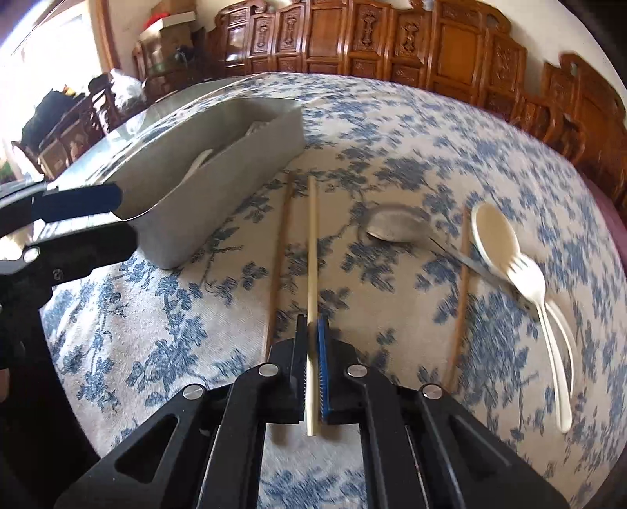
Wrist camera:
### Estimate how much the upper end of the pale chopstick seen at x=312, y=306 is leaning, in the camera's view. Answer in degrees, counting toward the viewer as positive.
-40

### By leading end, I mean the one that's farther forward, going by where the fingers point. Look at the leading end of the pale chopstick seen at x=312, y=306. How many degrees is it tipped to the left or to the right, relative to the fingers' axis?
0°

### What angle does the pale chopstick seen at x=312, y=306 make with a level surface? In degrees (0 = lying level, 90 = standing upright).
4°

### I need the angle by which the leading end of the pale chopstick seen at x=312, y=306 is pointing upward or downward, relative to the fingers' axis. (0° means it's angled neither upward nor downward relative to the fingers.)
upward by 36°

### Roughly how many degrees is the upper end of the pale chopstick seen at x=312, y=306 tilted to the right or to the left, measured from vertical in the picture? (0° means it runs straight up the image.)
0°

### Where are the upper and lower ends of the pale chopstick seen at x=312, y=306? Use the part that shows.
x=313, y=176 and x=312, y=436

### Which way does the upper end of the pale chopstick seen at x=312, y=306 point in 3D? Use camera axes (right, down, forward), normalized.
x=0.00, y=-0.75, z=0.66

